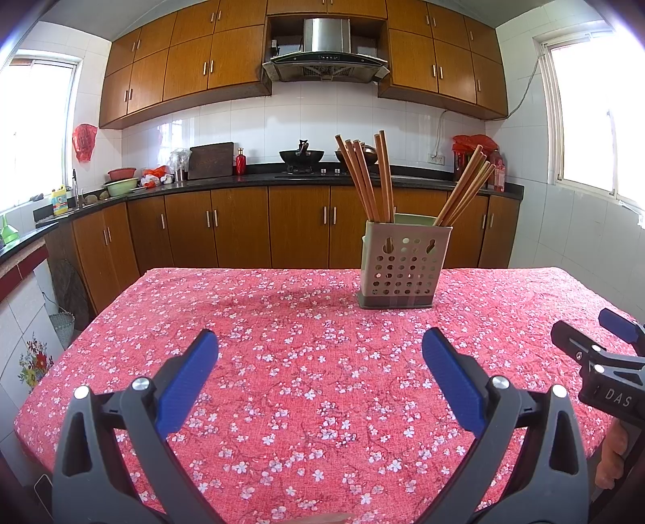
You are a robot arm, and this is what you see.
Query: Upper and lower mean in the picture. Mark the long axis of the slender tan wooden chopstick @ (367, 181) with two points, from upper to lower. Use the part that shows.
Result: (355, 140) and (377, 222)
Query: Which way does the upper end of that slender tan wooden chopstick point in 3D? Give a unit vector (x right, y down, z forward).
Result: [-0.31, -0.70, -0.65]
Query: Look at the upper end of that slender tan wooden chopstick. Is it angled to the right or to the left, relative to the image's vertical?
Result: Left
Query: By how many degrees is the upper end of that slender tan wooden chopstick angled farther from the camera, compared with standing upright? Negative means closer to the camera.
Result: -24
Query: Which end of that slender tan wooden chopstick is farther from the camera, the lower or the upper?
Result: Lower
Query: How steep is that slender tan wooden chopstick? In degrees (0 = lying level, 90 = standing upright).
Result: 62°
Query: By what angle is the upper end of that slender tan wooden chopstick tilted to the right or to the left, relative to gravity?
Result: 17° left
